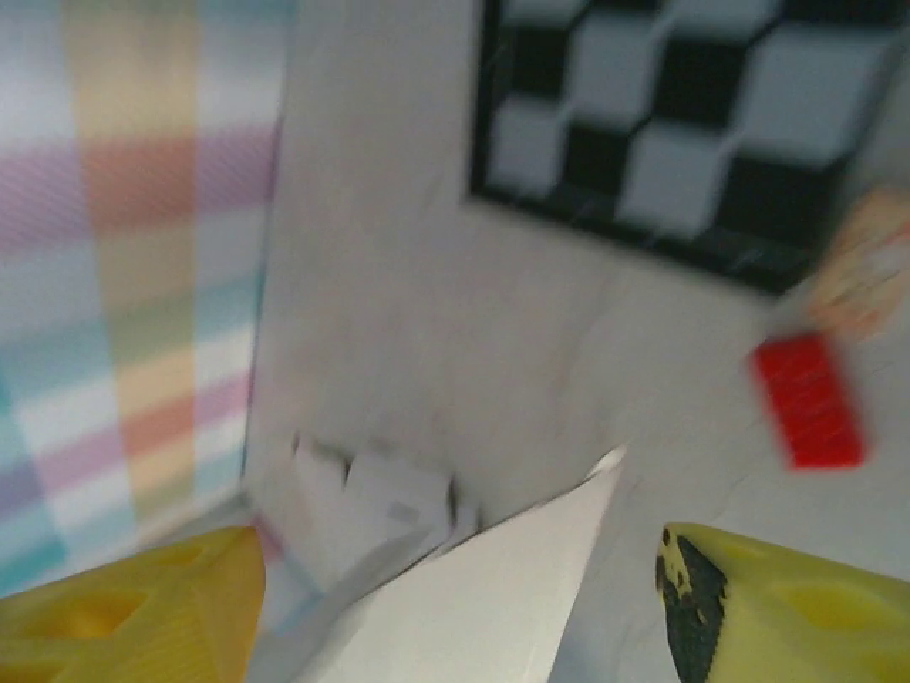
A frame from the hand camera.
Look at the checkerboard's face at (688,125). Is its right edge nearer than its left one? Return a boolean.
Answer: True
